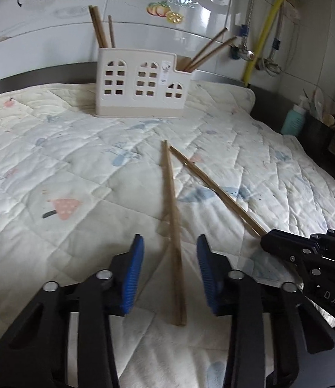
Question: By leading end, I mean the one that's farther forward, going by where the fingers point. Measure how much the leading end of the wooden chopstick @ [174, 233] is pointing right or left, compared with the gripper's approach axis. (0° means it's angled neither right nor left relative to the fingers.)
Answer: 3 degrees left

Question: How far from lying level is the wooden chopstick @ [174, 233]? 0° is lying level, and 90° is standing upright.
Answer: 1 degree

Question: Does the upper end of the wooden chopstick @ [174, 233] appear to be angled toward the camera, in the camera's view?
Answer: nope

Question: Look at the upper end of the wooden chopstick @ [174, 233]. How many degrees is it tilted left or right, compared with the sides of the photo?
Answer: 5 degrees left

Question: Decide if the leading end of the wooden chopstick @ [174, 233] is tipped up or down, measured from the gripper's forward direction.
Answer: up

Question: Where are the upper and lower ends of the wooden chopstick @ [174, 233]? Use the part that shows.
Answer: [166, 140] and [182, 325]

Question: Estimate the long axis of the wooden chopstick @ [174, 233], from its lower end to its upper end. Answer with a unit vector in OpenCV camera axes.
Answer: (-0.04, -0.69, 0.73)

